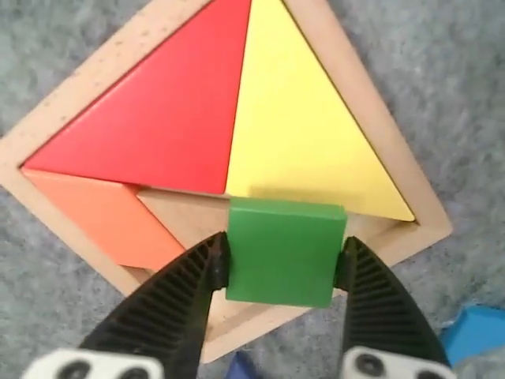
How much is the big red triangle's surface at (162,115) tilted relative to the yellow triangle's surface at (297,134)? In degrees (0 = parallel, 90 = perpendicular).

1°.

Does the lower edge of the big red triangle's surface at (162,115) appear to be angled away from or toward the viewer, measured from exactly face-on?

Away.

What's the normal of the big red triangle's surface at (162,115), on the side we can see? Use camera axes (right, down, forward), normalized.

[0.02, 0.40, -0.92]

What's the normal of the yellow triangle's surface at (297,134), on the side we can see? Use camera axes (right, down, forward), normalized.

[0.00, 0.41, -0.91]

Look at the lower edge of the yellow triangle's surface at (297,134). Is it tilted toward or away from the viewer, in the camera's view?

Away.

